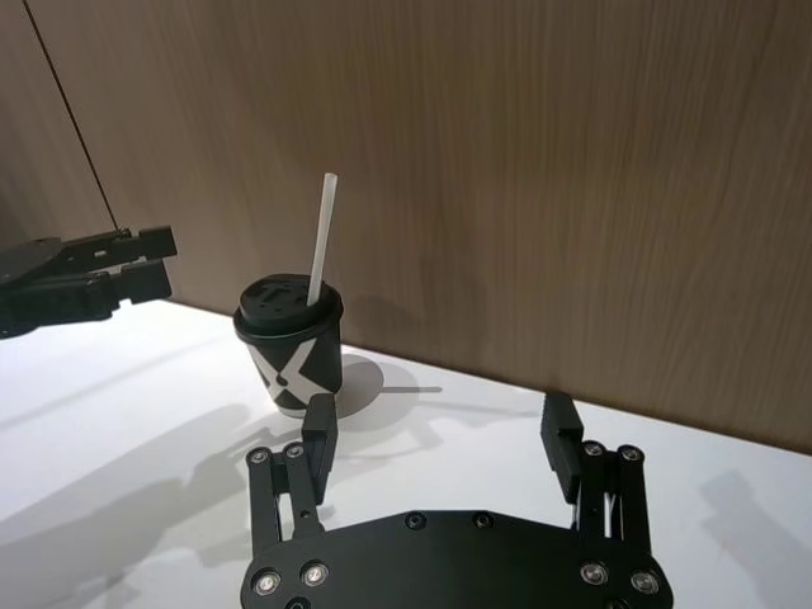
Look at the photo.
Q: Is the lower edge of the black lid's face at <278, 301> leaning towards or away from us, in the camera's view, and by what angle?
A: 60° towards
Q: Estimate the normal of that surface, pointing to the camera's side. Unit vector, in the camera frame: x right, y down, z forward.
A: x=-0.02, y=-0.86, z=-0.52
